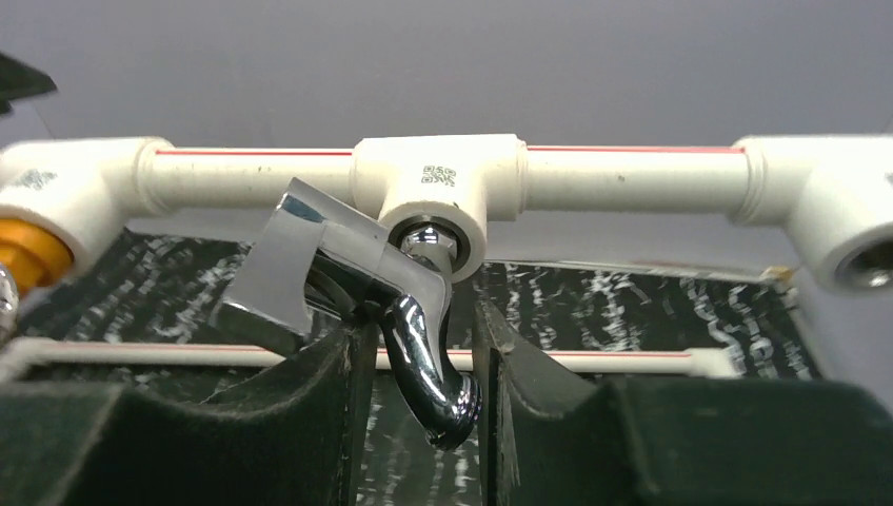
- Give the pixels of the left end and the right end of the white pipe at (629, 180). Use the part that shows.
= (526, 176) and (748, 184)
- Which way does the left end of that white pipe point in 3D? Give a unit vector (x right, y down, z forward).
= [-1.00, -0.04, 0.08]
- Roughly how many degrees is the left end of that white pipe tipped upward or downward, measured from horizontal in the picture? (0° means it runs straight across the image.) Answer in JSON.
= {"direction": "up", "degrees": 2}
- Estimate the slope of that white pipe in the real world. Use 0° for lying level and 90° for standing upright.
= 1 degree.
